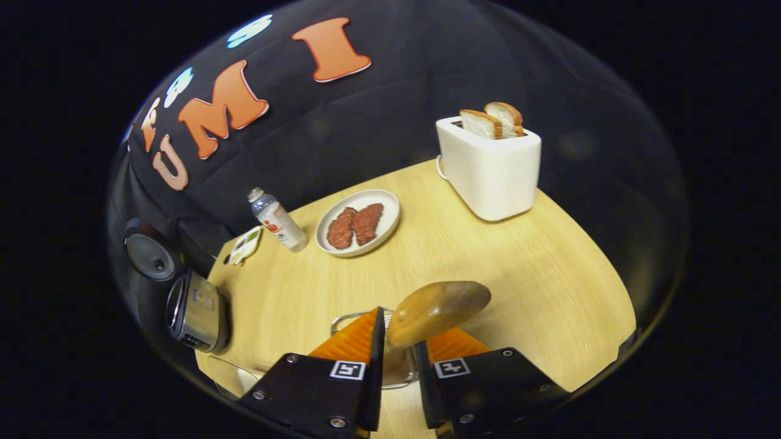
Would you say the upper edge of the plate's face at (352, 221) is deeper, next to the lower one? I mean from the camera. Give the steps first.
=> Normal (right, down, forward): [-0.34, -0.67, -0.66]
Result: yes
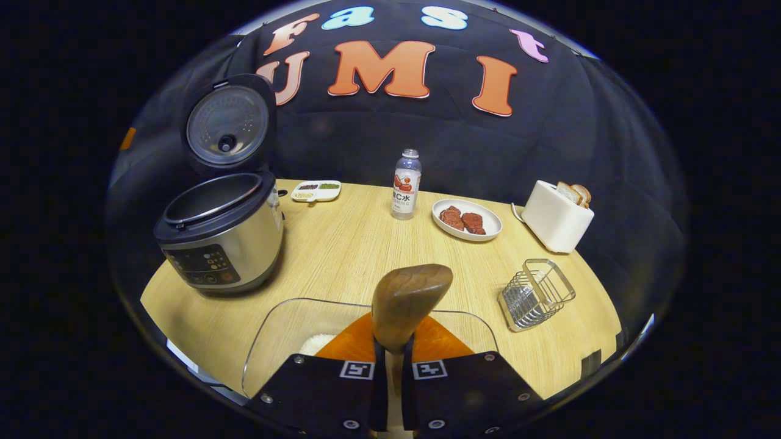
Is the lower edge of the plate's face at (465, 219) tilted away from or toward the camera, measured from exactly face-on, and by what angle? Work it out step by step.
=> Normal (right, down, forward): [0.07, -0.84, -0.54]
Result: toward by 61°
